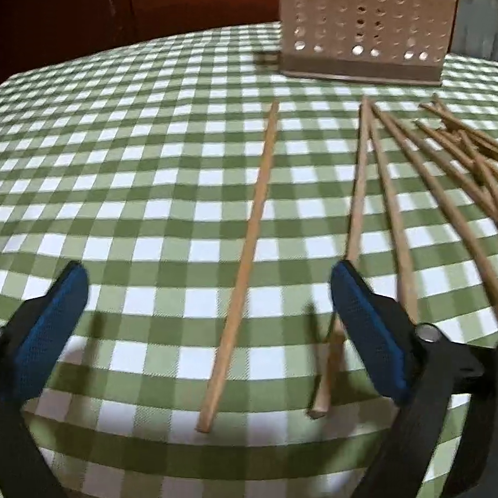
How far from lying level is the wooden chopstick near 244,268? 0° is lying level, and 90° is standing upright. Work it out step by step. Ends: upper 277,100; lower 203,432
Axis, lower to upper (right, down, forward): x=0.17, y=-0.80, z=0.58
Up: x=-0.01, y=-0.59, z=-0.80
Result: 0 degrees
